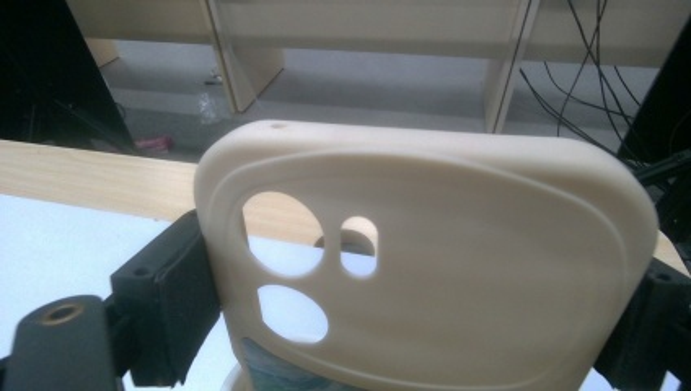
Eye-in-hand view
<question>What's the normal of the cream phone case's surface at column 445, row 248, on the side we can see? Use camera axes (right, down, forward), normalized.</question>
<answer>x=-0.23, y=0.39, z=-0.89</answer>
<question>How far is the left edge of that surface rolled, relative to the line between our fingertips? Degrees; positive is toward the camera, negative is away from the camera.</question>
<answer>-13</answer>
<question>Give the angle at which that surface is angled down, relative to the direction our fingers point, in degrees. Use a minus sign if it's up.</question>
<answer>6</answer>
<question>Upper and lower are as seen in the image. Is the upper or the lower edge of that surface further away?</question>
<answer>lower</answer>
